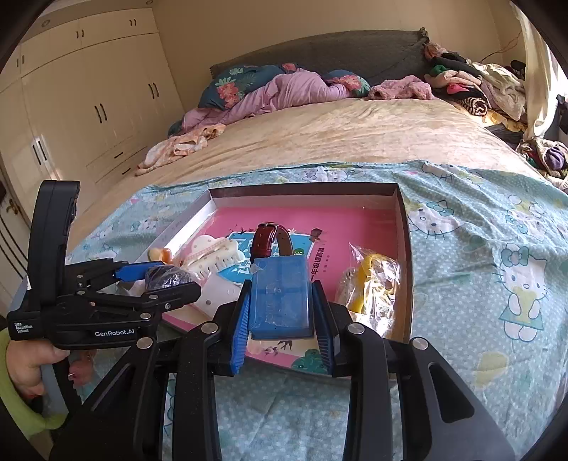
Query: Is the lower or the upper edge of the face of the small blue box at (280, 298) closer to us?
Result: The lower edge
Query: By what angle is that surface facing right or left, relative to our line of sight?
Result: 10 degrees left
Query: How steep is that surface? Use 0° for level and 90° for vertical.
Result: 14 degrees
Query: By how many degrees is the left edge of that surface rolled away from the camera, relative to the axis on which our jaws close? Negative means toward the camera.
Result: 9
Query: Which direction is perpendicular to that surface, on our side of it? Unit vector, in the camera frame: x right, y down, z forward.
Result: x=-0.14, y=-0.62, z=-0.77
